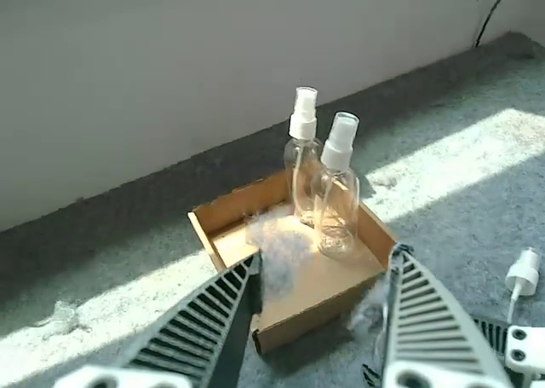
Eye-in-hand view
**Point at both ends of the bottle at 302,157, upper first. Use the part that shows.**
306,87 and 299,224

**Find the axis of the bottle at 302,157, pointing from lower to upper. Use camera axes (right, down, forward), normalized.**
[-0.01, -0.77, -0.64]

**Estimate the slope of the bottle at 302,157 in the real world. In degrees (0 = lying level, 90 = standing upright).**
82 degrees

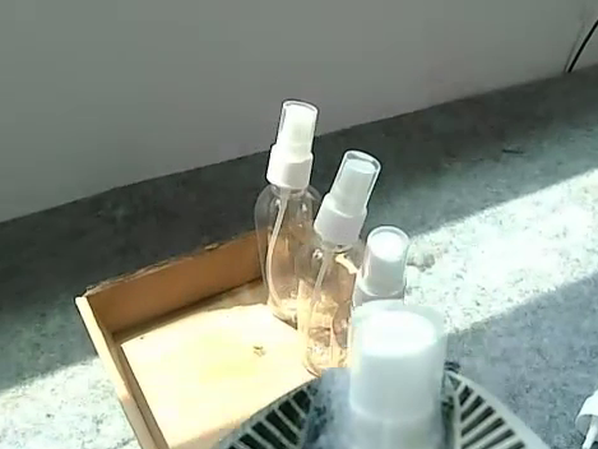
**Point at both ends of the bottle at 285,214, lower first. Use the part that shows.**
272,321 and 298,101

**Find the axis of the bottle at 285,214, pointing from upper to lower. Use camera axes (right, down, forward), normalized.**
[-0.12, 0.80, 0.58]

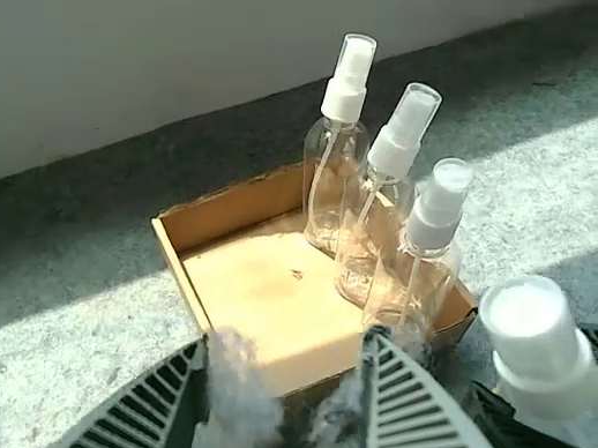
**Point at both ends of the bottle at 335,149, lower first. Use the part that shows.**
313,252 and 360,34

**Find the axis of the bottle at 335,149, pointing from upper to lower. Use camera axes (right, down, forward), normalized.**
[-0.12, 0.73, 0.67]

